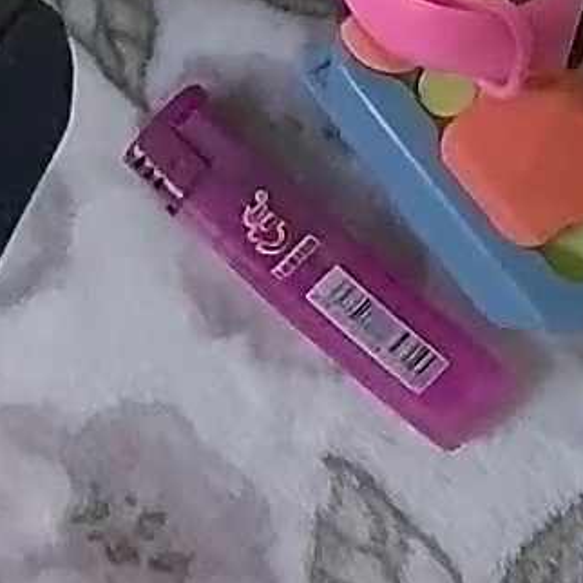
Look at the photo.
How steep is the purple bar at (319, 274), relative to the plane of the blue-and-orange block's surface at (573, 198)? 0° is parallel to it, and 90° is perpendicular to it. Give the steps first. Ends: left (155, 112); right (493, 424)
Axis, right to left (right, down, forward): [-0.71, -0.70, 0.05]
Other normal: [-0.13, 0.10, -0.99]
Result: 2°
